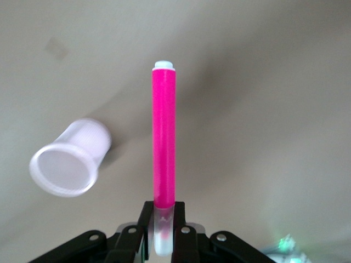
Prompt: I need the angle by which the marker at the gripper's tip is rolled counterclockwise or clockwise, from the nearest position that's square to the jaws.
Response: 2° clockwise

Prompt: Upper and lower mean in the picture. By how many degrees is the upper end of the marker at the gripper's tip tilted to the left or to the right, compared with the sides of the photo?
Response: 1° to the right

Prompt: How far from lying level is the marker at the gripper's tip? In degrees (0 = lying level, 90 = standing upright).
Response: 17°

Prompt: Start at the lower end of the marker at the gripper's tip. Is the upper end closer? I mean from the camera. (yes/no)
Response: yes

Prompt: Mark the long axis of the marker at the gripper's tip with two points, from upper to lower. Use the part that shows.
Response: 165,61 and 162,255

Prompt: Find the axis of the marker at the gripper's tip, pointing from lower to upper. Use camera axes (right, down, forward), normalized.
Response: x=0.02, y=-0.98, z=-0.19

